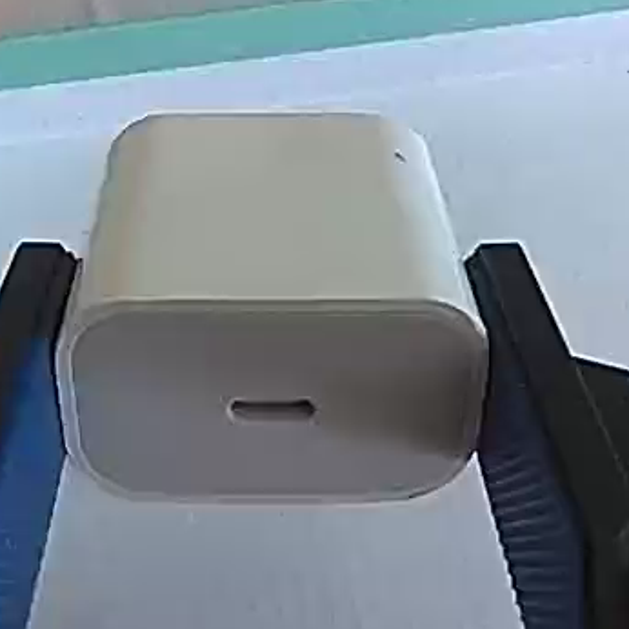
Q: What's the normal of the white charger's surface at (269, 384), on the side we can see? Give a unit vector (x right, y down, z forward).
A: x=0.03, y=0.61, z=-0.79
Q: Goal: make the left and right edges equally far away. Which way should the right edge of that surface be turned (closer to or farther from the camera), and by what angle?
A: 0°
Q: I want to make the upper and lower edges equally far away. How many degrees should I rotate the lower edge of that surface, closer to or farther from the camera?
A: Turn it closer to the camera by 41°
